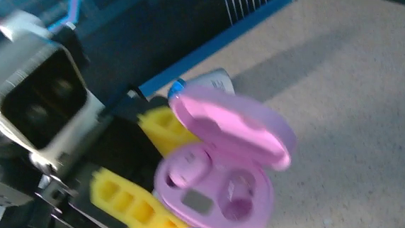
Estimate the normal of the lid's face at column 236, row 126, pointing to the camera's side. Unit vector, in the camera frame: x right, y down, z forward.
[-0.51, 0.79, -0.35]
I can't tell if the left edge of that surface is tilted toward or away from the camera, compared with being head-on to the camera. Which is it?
away from the camera
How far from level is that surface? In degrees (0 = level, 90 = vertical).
82°
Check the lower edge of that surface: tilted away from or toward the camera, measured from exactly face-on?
away from the camera
